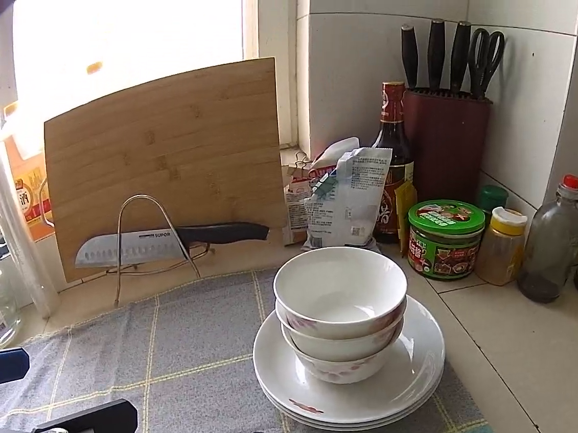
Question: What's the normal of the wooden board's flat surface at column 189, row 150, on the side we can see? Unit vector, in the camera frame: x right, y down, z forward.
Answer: (0.11, 0.09, -0.99)

